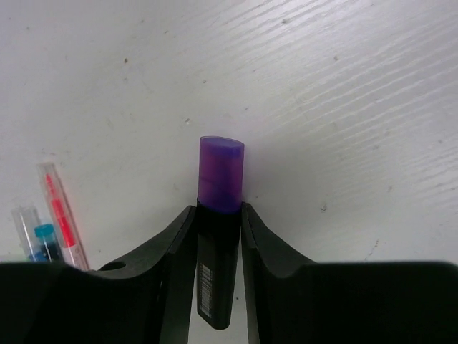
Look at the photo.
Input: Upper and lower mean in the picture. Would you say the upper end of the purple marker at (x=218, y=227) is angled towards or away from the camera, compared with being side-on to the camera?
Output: towards
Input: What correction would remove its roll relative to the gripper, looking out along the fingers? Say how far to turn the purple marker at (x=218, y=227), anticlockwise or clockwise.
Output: turn it anticlockwise by 4°
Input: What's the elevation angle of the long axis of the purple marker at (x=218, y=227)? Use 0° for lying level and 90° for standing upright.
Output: 2°
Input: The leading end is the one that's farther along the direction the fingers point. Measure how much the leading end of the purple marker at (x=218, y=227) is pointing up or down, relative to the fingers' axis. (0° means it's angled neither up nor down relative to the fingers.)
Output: up by 54°
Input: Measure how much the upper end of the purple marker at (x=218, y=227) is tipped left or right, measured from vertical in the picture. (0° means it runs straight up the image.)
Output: right by 2°
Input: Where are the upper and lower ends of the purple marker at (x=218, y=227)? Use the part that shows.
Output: (x=221, y=137) and (x=215, y=329)
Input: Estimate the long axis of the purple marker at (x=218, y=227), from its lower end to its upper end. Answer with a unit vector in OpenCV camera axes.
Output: [0.04, -0.97, -0.24]
